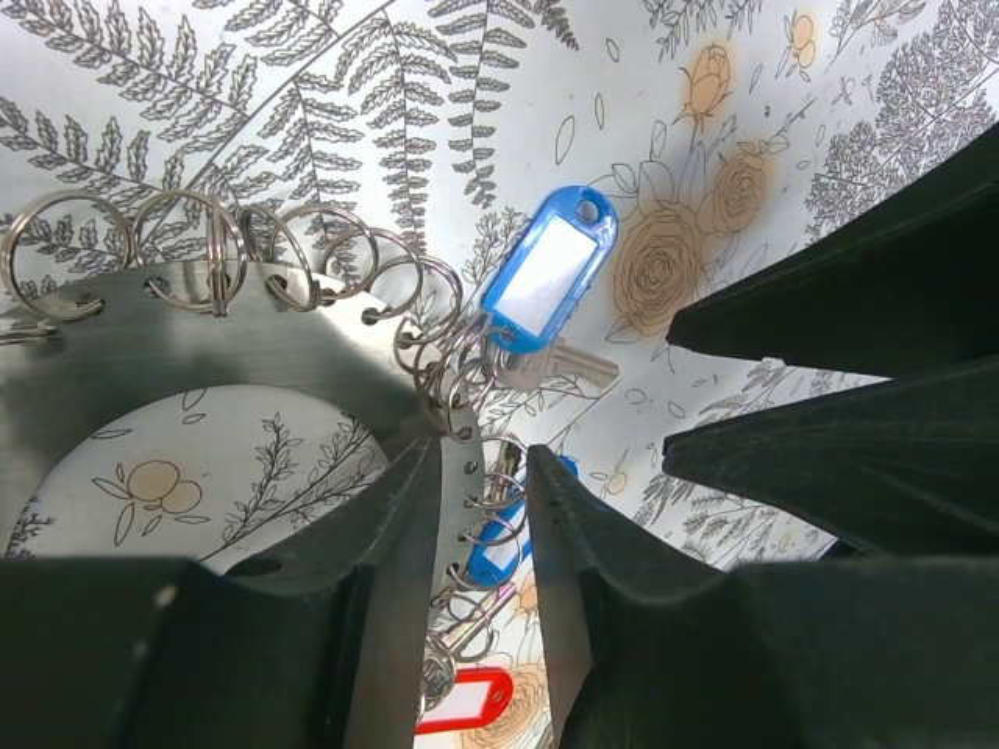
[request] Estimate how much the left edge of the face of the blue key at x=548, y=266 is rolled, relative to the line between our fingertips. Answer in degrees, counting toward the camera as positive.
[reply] 24
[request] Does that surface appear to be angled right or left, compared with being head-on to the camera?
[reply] Right.
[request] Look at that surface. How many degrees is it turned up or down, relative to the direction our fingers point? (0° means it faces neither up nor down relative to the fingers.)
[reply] 38 deg up.
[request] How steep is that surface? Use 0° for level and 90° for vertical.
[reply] 13 deg.
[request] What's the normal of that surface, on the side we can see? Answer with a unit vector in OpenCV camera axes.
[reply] (0.42, 0.19, -0.89)
